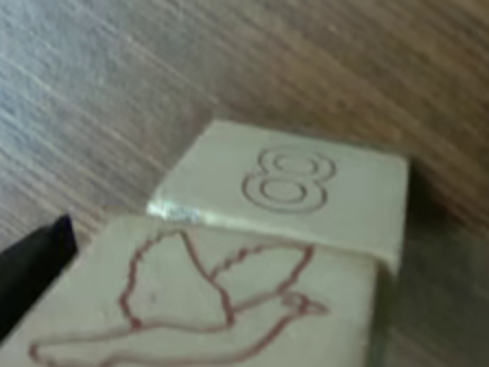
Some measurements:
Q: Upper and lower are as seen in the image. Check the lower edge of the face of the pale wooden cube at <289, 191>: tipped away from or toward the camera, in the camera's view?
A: toward
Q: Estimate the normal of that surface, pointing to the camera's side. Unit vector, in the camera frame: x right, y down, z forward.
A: (0.12, -0.85, -0.52)
